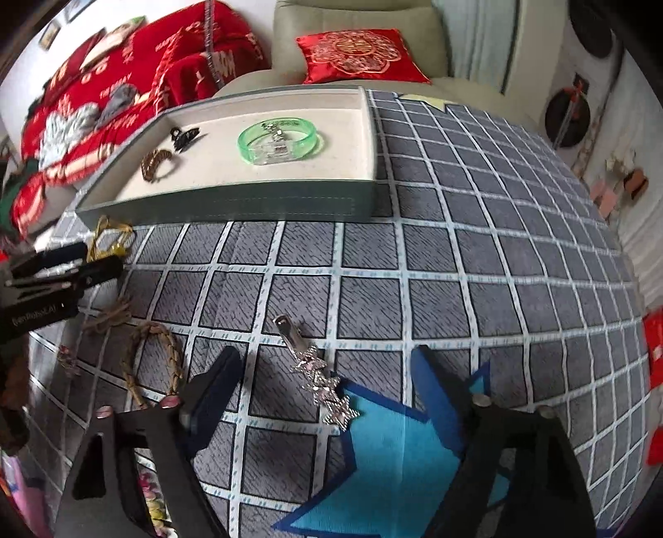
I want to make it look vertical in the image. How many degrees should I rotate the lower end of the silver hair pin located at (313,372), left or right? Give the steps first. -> Ends: lower (349,429); upper (279,314)
Result: turn it 31 degrees left
